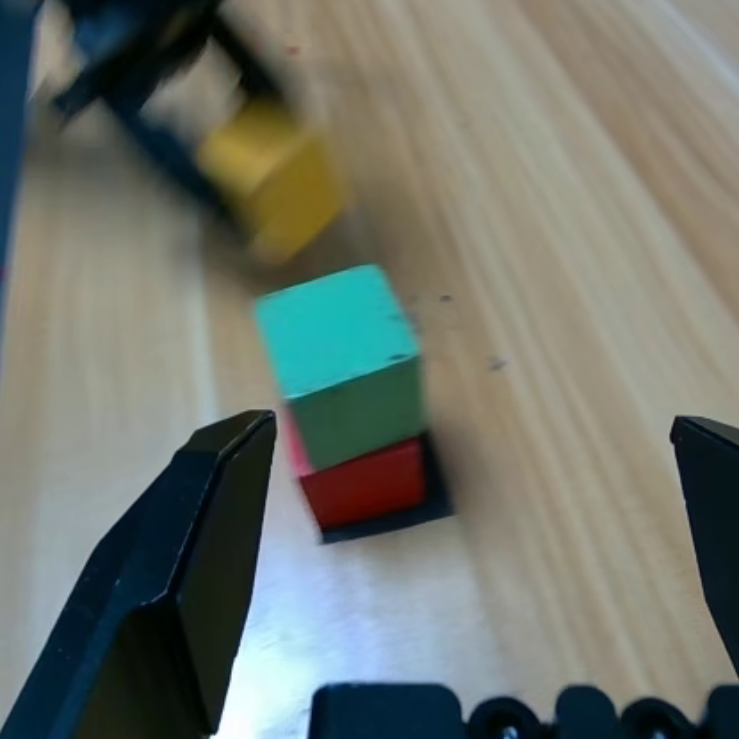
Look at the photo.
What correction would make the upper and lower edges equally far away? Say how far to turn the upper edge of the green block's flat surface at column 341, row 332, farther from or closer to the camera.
Turn it closer to the camera by 42°.

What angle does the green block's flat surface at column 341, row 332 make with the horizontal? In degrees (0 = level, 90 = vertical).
2°.

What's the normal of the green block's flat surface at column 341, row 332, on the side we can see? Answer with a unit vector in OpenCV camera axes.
x=-0.14, y=-0.63, z=-0.77

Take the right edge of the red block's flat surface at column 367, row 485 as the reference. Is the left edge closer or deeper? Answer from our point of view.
Closer.

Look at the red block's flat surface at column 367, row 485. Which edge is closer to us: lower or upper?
The upper edge.

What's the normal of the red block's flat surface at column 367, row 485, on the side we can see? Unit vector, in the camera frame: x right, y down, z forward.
x=0.22, y=0.73, z=-0.65

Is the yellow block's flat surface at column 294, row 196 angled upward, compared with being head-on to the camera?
No.

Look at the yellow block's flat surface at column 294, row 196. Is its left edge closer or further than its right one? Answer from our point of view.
Closer.

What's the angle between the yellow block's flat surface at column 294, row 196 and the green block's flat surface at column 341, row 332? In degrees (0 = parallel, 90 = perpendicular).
86°.

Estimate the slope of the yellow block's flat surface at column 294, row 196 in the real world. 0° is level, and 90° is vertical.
85°.

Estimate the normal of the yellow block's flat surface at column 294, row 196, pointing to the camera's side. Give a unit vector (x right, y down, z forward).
x=0.71, y=0.42, z=-0.56

